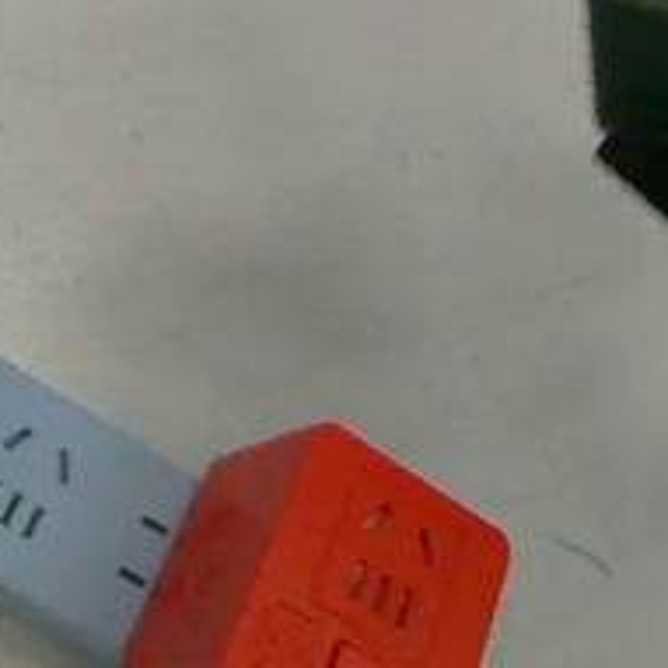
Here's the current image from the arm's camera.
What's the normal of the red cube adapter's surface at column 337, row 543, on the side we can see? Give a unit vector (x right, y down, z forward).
(0.48, -0.21, -0.85)
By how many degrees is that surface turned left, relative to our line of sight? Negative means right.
-29
